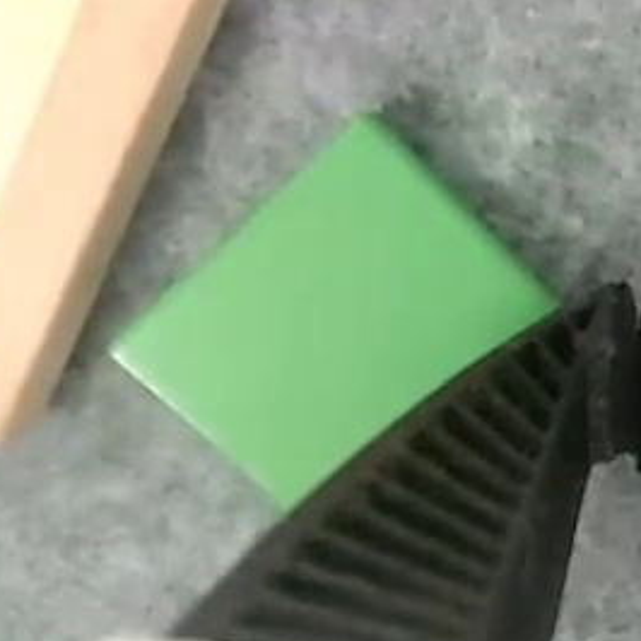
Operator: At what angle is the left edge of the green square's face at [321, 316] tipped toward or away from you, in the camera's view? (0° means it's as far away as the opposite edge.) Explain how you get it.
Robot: Normal (right, down, forward): (-0.22, 0.17, -0.96)
Result: 13 degrees away
